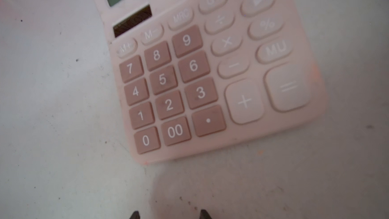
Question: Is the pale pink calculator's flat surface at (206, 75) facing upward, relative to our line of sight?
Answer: Yes.

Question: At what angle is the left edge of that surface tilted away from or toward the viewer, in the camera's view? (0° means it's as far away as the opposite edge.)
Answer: Away by 5°.

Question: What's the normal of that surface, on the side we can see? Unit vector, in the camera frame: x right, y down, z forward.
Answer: (-0.14, -0.17, -0.98)

